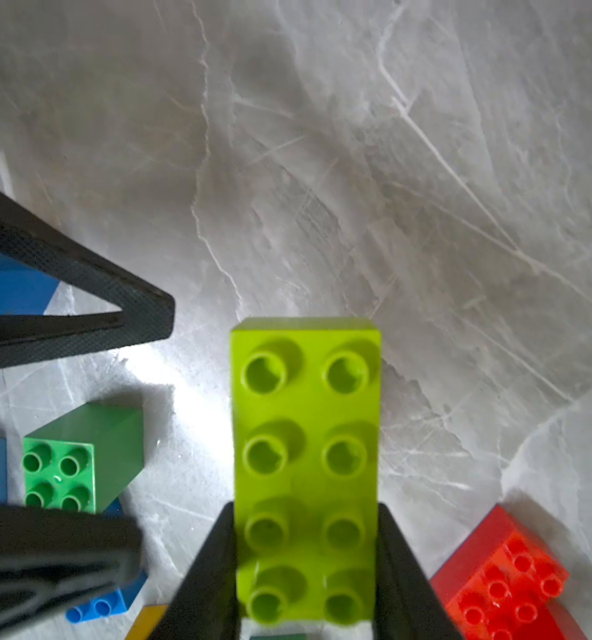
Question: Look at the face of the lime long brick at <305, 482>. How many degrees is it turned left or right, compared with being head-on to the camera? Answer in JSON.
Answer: {"direction": "left", "degrees": 2}

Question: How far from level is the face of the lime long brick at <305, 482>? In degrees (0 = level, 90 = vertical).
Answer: 3 deg.

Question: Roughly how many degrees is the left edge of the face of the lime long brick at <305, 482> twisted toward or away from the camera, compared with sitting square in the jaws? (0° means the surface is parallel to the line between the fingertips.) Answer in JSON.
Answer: {"direction": "away", "degrees": 2}

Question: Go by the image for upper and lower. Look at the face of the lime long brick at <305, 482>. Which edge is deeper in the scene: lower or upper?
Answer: The lower edge.

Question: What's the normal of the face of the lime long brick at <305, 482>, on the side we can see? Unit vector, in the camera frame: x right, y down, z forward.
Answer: [-0.06, 0.09, -0.99]

